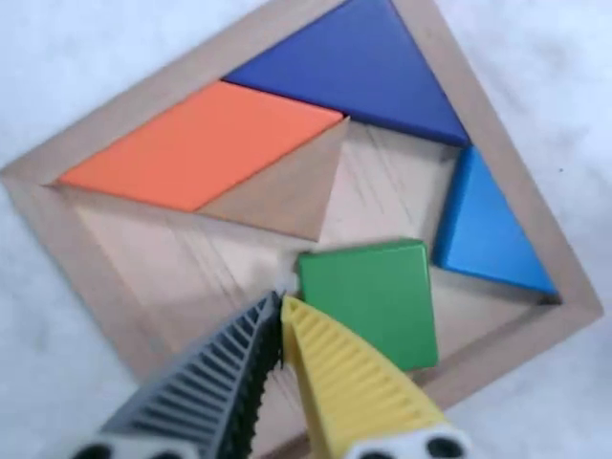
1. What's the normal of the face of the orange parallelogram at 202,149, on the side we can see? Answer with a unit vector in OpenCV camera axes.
x=0.01, y=0.08, z=-1.00
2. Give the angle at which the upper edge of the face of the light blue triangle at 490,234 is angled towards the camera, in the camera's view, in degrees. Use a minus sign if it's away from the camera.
5
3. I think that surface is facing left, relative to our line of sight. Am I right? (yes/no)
no
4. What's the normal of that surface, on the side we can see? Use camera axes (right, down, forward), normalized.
x=0.09, y=0.07, z=-0.99
